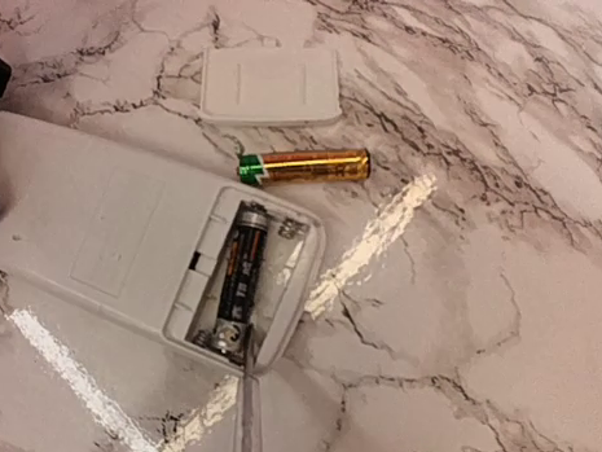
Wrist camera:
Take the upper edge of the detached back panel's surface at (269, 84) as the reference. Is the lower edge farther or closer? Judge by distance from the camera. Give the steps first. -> Normal (right, down, forward): x=0.02, y=-0.26, z=-0.97
Result: Closer.
